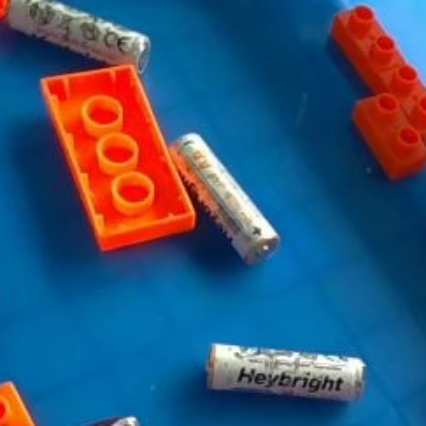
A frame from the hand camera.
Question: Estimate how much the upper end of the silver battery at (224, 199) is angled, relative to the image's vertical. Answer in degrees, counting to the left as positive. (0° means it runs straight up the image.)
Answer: 36

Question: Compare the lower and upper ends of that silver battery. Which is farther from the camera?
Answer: Upper.

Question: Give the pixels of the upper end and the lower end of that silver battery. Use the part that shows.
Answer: (179, 137) and (266, 257)

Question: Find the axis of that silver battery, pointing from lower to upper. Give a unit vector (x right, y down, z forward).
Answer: [-0.53, -0.73, 0.44]

